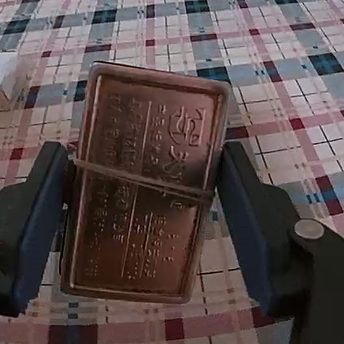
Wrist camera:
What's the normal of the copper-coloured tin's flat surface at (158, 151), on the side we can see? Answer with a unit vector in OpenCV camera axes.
(0.13, 0.17, -0.98)
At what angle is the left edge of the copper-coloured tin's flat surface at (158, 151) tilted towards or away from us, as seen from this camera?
5 degrees towards.
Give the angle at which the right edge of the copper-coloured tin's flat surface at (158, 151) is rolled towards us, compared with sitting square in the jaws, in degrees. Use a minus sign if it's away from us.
-2
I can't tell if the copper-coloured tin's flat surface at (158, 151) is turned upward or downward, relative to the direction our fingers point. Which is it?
Up.
